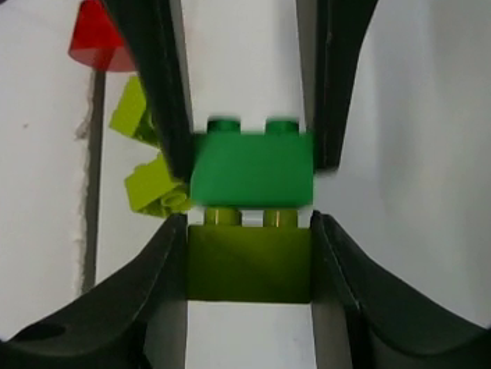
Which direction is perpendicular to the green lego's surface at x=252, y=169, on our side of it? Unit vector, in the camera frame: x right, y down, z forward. (-0.05, -0.13, -0.99)
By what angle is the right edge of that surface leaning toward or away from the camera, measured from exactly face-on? 2° toward the camera.
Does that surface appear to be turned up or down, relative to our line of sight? Up.
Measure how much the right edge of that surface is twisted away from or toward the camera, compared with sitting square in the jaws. 1° toward the camera.
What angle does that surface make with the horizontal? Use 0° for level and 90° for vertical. 27°.
